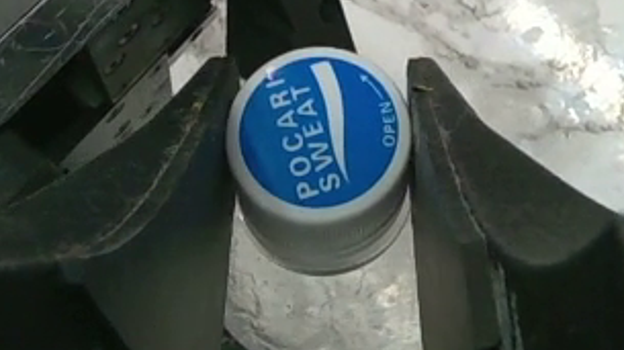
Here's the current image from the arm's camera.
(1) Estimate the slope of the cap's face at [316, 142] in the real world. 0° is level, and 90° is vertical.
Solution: 27 degrees.
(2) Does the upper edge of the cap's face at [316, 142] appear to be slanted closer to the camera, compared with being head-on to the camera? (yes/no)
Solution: No.
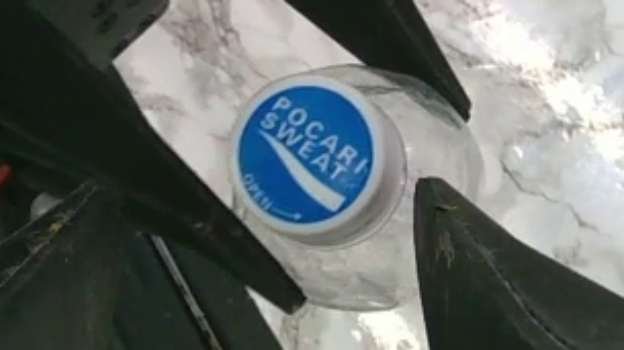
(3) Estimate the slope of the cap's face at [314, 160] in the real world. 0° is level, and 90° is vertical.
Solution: 17 degrees.
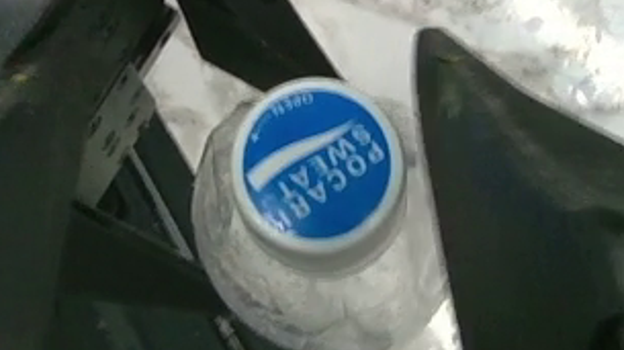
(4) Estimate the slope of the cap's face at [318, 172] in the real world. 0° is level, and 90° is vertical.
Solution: 28 degrees.
